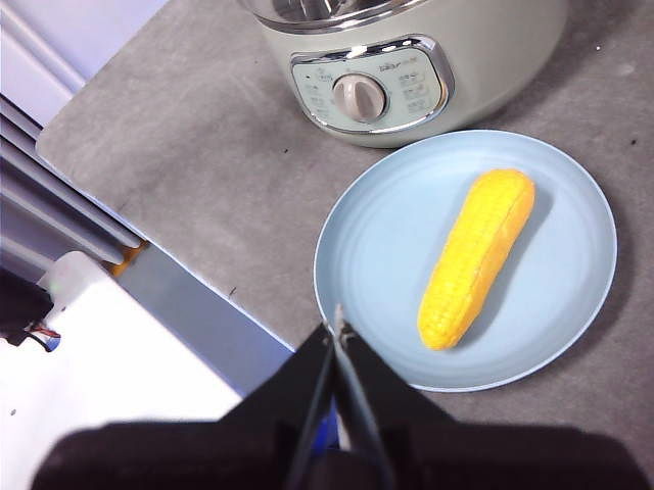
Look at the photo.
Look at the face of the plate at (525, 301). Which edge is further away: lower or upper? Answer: the upper edge
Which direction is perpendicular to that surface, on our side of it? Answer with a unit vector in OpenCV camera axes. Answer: x=-0.40, y=-0.49, z=-0.77
